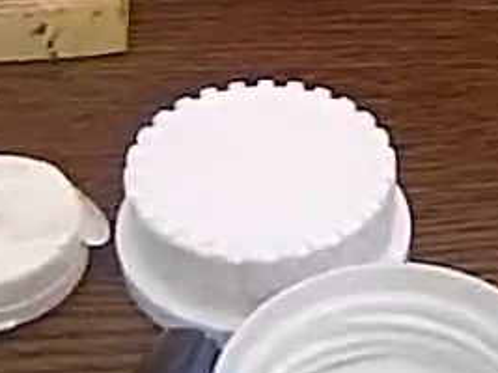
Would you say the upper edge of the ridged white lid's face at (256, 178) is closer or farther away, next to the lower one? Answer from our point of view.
Farther away

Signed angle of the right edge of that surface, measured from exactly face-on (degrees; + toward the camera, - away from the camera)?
2

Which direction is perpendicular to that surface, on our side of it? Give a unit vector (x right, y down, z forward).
x=-0.02, y=-0.73, z=-0.68

